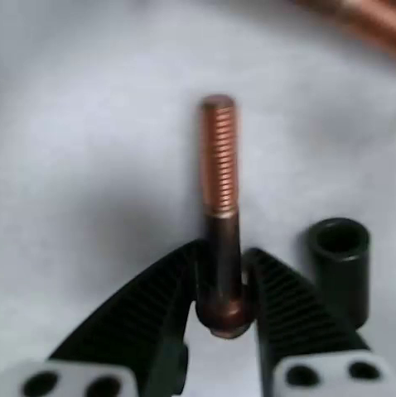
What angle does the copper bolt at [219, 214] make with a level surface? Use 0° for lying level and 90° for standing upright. 6 degrees.
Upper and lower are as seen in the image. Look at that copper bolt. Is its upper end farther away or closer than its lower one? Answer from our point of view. Closer.
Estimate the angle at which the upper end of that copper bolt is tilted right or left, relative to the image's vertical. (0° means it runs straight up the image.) 1 degree left.
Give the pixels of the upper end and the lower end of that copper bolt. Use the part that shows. [217, 95] and [221, 338]
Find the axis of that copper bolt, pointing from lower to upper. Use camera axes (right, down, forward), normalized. x=-0.04, y=-0.88, z=-0.47
